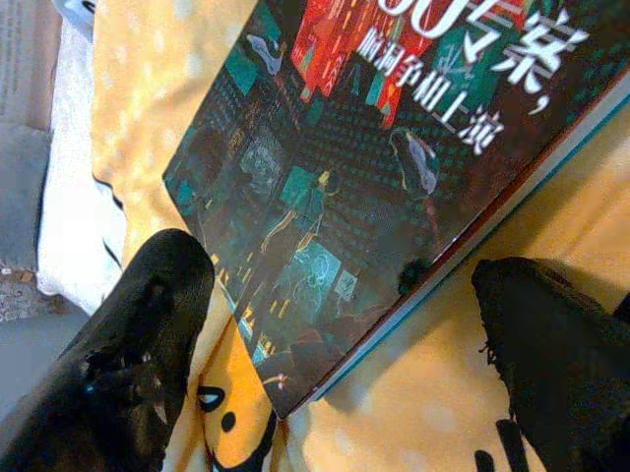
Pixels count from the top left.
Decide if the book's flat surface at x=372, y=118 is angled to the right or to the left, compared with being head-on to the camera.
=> Left.
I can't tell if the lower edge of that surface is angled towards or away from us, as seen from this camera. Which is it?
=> Towards.
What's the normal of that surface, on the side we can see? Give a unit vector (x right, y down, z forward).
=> [-0.77, -0.08, -0.64]
